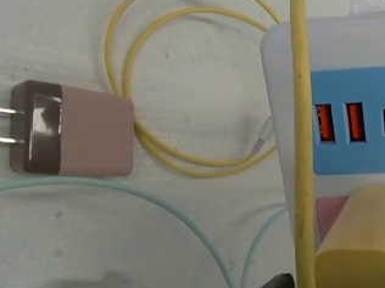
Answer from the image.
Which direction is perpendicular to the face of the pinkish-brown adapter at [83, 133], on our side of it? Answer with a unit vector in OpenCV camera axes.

(0.50, -0.06, -0.86)

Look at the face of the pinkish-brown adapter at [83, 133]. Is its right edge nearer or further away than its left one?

further away

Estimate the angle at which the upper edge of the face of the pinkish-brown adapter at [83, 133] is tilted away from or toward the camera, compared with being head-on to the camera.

5 degrees away

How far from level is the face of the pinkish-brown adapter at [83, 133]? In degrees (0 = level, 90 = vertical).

4 degrees

